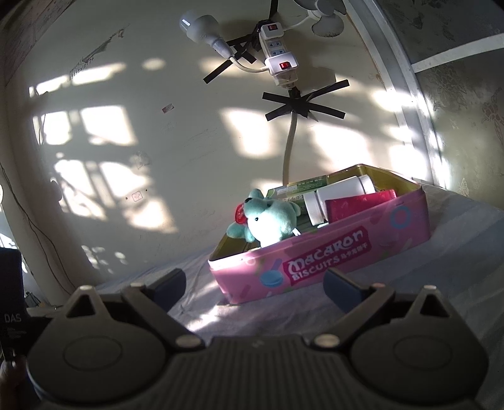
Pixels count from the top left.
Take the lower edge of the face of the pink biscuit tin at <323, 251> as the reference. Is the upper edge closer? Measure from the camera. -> yes
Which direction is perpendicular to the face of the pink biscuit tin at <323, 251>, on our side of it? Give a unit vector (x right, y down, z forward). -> (-0.16, 0.27, -0.95)
